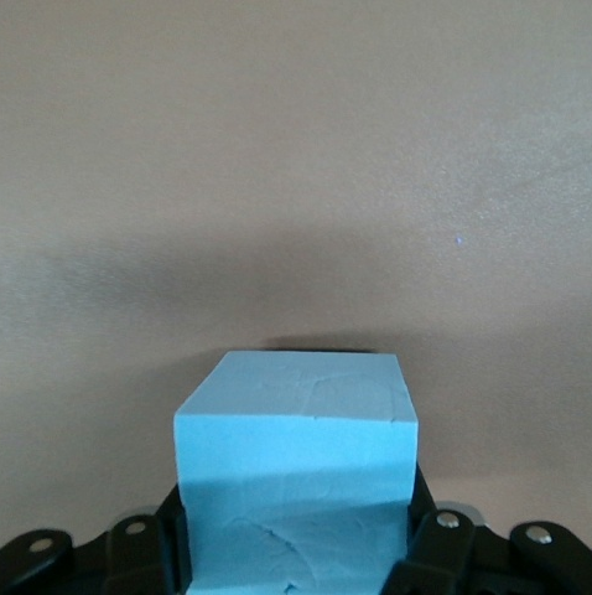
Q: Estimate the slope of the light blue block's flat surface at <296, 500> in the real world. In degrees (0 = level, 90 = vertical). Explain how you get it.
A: Normal (right, down, forward): (-0.09, 0.13, -0.99)
Up: (-0.09, 0.14, -0.99)
Result: 1 degree
